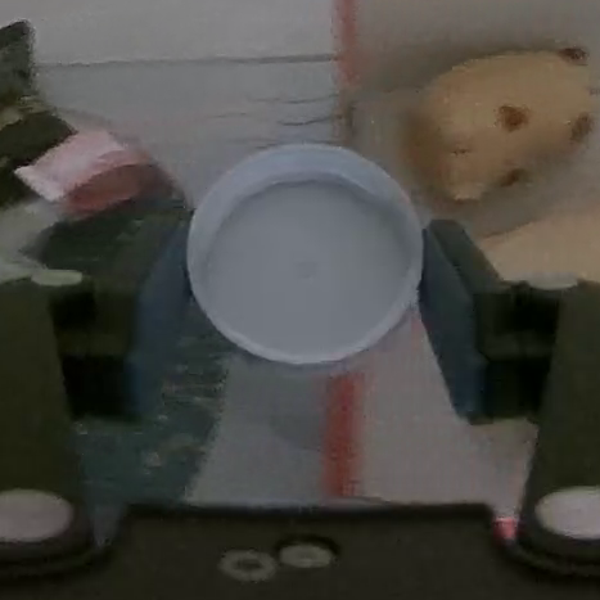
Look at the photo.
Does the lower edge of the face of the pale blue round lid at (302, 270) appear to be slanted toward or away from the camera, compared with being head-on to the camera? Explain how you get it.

Normal (right, down, forward): x=-0.08, y=-0.28, z=-0.96
Result: Toward

